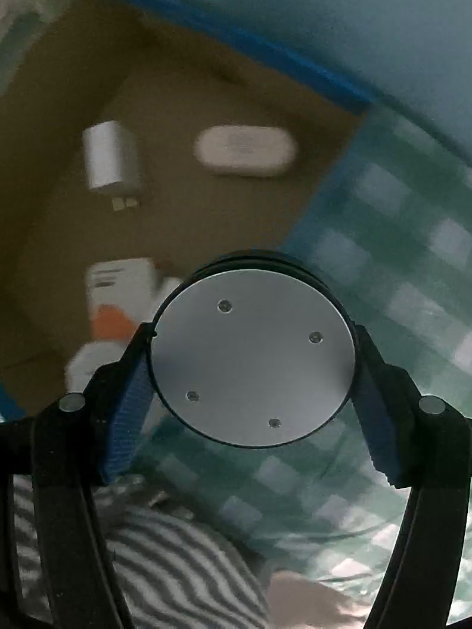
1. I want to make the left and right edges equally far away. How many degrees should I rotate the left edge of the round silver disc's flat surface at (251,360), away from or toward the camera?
Turn it toward the camera by 5 degrees.
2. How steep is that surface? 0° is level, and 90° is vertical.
8 degrees.
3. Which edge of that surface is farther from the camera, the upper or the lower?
The lower edge.
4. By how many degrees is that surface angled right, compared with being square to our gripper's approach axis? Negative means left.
-5
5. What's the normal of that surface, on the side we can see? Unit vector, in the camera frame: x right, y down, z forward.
(-0.13, 0.25, -0.96)
